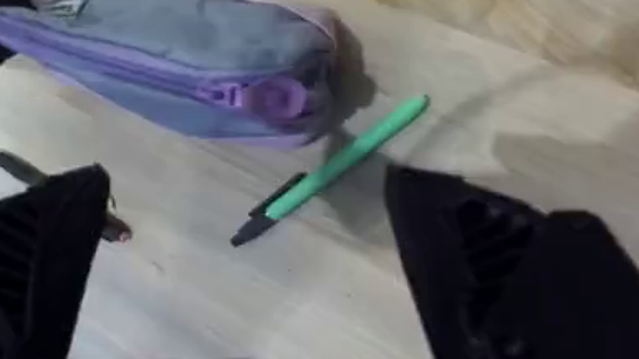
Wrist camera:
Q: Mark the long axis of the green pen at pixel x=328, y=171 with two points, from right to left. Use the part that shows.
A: x=429, y=98 and x=230, y=241
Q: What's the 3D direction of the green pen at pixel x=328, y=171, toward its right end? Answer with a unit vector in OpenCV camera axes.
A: (0.76, -0.55, -0.35)
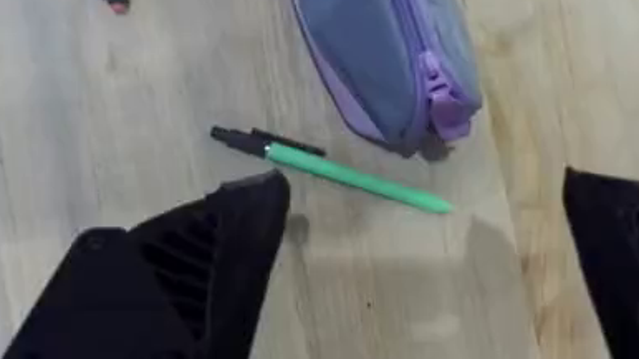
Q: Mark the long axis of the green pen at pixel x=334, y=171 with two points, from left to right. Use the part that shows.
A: x=212, y=129 and x=451, y=211
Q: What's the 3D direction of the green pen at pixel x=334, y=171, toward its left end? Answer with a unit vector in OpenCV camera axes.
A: (-0.94, -0.33, -0.04)
